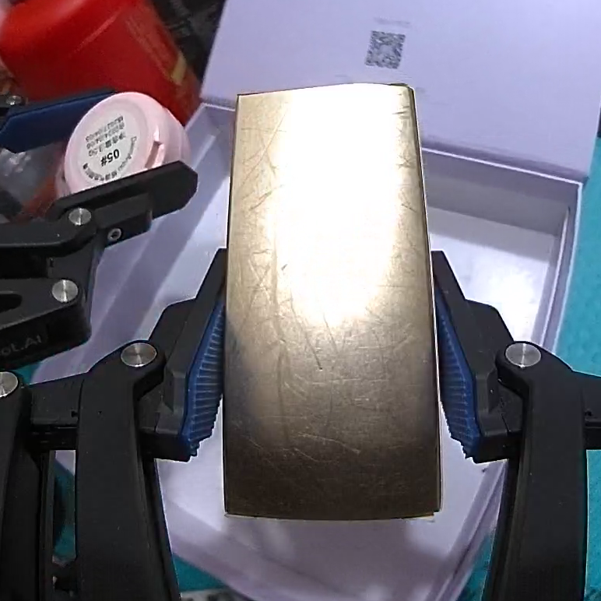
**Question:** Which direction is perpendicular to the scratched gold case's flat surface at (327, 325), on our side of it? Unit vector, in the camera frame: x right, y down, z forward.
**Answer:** [-0.16, -0.13, -0.98]

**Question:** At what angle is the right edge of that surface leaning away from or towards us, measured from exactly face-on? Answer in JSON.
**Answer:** {"direction": "towards", "degrees": 6}

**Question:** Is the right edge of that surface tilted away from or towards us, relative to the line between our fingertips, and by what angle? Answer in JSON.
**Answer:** {"direction": "towards", "degrees": 6}

